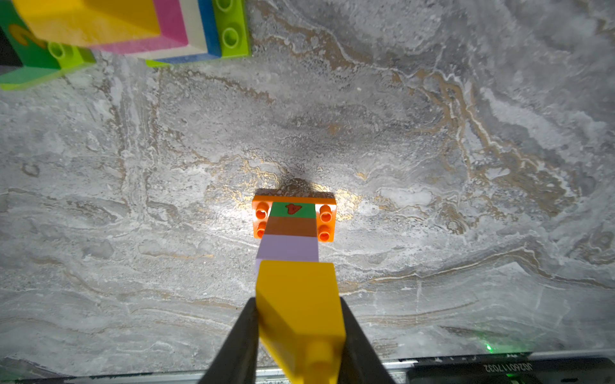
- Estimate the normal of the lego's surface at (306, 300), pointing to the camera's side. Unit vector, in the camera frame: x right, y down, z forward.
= (0.02, -0.80, -0.60)
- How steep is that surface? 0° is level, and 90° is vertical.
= 77°
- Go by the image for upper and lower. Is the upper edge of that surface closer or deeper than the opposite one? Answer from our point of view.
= deeper
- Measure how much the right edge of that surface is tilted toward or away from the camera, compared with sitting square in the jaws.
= 1° toward
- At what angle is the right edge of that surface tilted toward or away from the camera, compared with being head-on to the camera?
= 1° away
